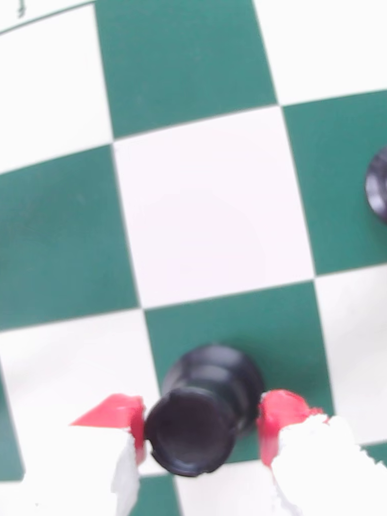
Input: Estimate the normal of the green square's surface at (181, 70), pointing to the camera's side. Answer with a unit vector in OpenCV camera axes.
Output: (-0.19, 0.01, -0.98)
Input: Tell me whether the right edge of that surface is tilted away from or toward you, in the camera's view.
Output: Toward
